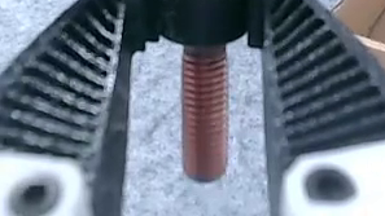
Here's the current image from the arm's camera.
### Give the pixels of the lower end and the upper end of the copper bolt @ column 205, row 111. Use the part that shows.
column 206, row 181 and column 203, row 46

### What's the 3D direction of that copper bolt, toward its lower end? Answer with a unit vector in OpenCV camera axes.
(0.04, 0.85, 0.52)

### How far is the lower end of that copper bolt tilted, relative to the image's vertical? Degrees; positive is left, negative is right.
-1

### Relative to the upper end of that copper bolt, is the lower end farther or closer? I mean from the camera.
Farther.

